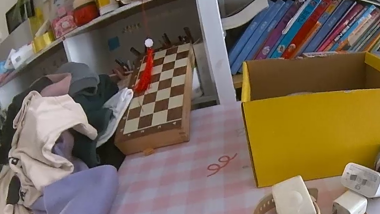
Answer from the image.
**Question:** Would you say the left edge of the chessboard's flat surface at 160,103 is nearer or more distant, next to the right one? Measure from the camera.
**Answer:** More distant.

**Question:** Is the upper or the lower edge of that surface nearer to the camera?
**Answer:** Lower.

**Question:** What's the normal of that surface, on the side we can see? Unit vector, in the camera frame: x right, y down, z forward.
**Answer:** [-0.31, -0.66, -0.69]

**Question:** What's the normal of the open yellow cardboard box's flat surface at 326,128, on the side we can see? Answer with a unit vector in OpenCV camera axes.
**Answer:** [-0.18, 0.39, -0.90]

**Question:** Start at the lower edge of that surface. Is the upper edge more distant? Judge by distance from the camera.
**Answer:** No.

